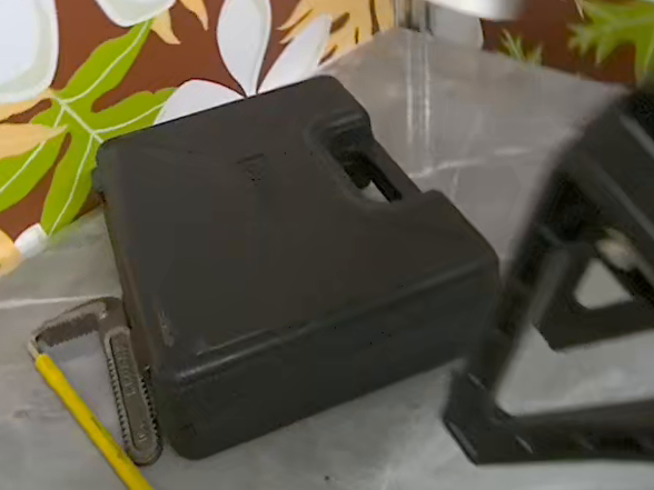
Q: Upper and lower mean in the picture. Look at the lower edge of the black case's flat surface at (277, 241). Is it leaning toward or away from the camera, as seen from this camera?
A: toward the camera
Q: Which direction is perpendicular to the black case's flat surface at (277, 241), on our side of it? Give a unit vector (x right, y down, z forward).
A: [-0.08, -0.77, -0.64]
